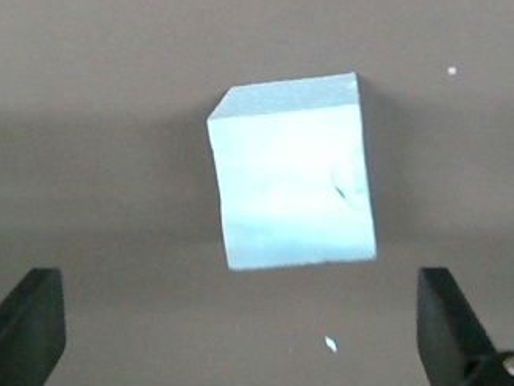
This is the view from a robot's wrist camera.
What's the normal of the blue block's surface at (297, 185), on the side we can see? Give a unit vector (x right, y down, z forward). [-0.15, 0.32, -0.94]
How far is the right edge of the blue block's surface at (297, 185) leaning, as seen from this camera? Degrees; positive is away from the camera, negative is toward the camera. -5
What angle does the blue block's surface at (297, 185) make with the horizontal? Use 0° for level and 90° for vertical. 4 degrees
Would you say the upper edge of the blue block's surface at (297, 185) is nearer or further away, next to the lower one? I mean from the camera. nearer
